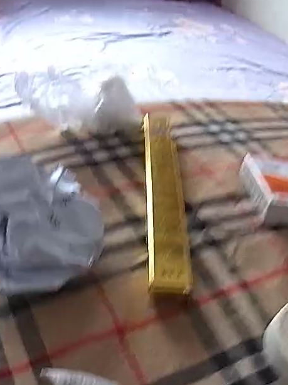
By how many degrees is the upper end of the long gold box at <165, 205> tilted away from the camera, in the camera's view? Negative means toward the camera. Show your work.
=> Ends: upper <155, 112>; lower <172, 299>
Axis, lower to upper (right, down, forward): (-0.01, -0.61, 0.79)
Result: 54
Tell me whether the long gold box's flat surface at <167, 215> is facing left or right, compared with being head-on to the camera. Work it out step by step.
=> Normal (right, down, forward): (0.07, -0.79, -0.61)
Result: Right
